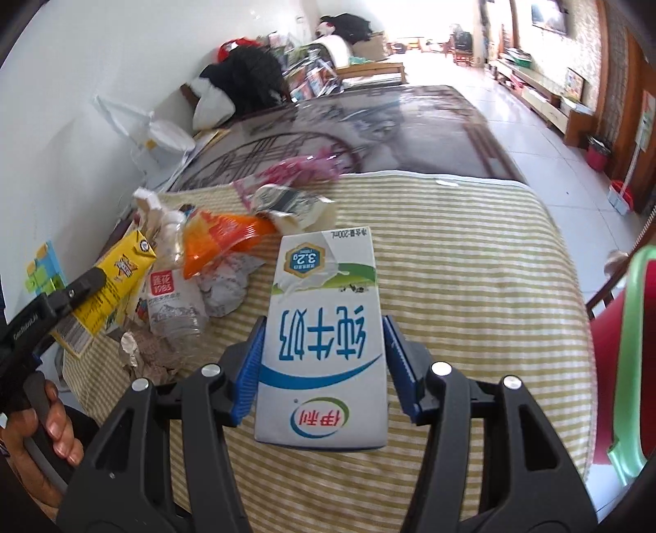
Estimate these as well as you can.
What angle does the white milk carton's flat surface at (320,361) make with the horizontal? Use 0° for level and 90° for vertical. 5°.
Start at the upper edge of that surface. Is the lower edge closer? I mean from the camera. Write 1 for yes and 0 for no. 1
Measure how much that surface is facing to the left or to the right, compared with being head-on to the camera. To the left by 12°.
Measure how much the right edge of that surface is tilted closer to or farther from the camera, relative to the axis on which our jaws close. Closer to the camera by 11°.
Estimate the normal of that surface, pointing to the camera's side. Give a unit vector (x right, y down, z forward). (-0.18, -0.53, -0.83)
